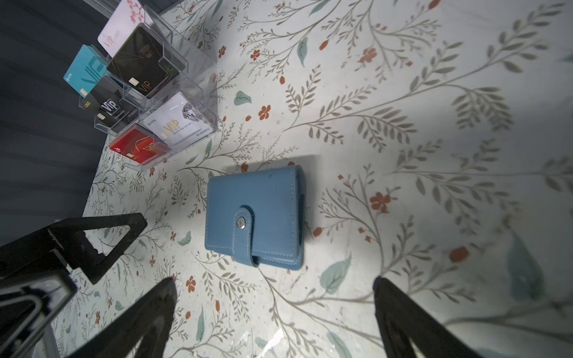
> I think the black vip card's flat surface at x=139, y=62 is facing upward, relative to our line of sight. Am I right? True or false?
false
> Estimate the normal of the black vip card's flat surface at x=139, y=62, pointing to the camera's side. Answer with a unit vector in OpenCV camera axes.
x=-0.03, y=0.87, z=-0.49
